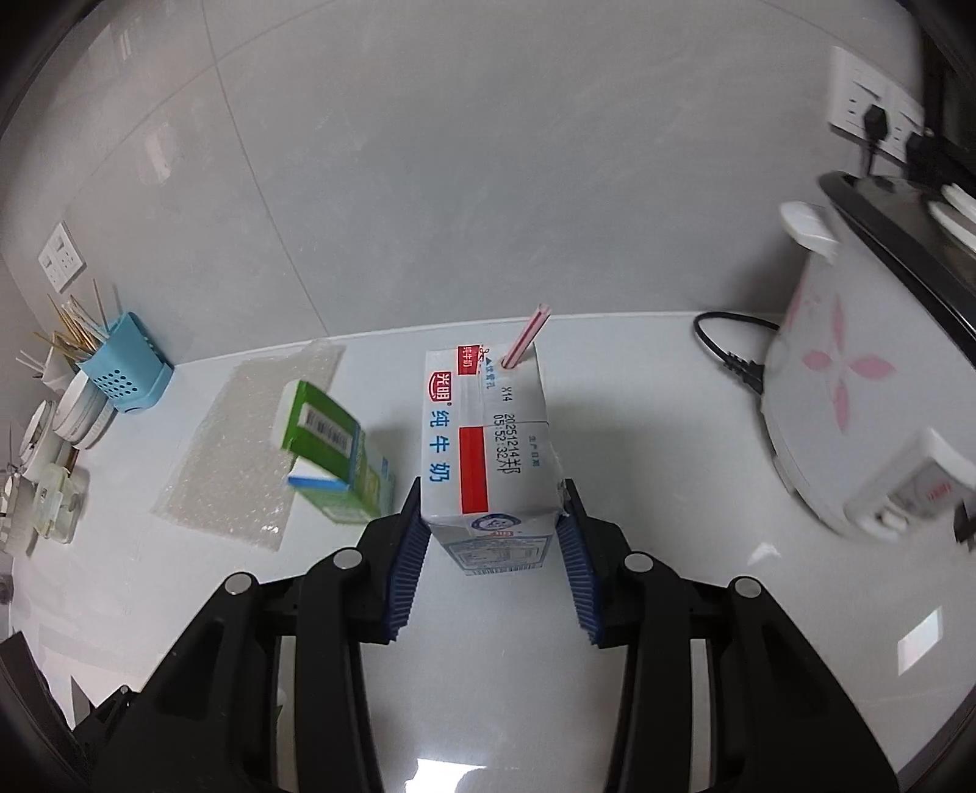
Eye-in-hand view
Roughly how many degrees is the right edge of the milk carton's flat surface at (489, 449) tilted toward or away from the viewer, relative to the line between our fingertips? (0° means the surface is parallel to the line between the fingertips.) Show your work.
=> Normal (right, down, forward): (-0.10, -0.57, -0.81)
Line between the fingertips: (1.00, 0.00, -0.02)
Result: 5 deg toward the viewer
